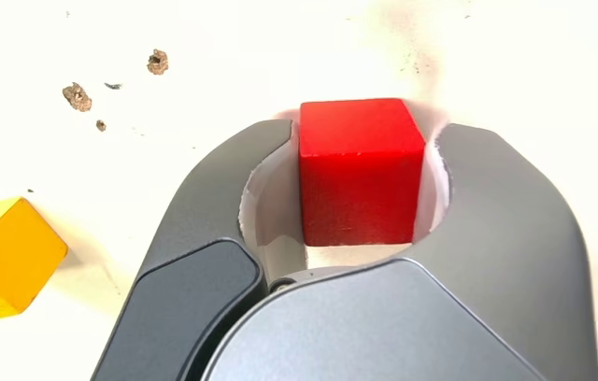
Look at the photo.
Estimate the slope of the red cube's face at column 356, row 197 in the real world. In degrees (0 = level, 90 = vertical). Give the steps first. Normal (right, down, forward): [-0.01, 0.53, -0.85]
Up: [-0.04, 0.62, -0.79]
Result: 6°
